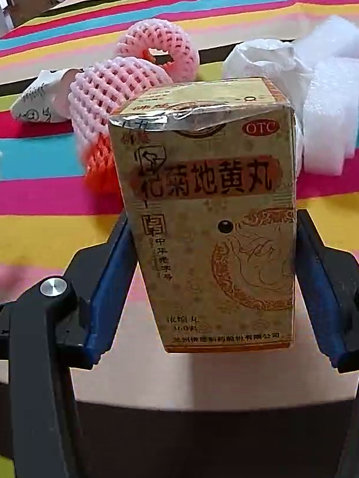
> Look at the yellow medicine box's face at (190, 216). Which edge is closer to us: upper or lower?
the upper edge
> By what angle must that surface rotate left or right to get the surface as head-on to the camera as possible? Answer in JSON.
{"turn": "right", "degrees": 8}
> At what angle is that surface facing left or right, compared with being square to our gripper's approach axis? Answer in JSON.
{"direction": "left", "degrees": 4}
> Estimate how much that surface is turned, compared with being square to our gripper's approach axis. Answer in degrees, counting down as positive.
1
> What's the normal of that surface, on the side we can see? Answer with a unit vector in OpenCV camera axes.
(-0.15, 0.54, -0.83)
